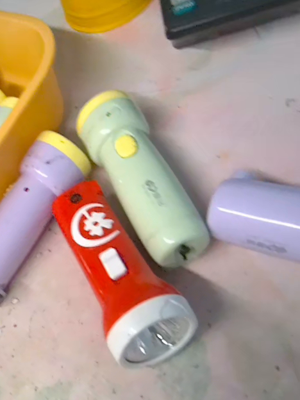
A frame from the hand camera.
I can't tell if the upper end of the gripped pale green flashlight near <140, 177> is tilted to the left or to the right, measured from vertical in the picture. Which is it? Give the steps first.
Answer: Ends: upper <94, 96>; lower <188, 261>
Result: To the left.
